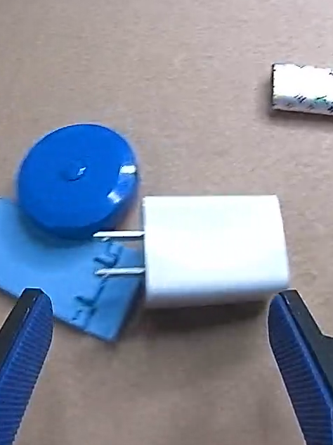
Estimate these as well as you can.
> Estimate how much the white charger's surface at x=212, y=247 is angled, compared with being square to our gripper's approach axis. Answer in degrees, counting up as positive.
39
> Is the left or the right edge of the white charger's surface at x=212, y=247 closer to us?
left
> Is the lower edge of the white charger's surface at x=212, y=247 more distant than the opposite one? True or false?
false
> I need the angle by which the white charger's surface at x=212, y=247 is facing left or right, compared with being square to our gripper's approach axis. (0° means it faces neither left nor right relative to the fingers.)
right by 6°
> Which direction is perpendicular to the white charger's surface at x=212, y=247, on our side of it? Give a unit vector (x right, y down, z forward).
x=0.10, y=-0.33, z=-0.94
